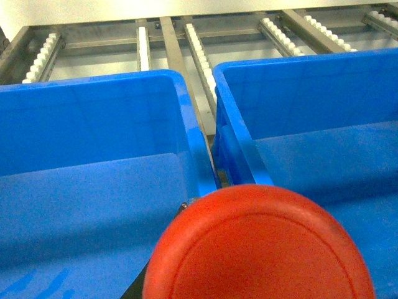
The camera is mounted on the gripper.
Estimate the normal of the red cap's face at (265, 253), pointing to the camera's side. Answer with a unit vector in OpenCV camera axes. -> [0.02, -0.32, -0.95]
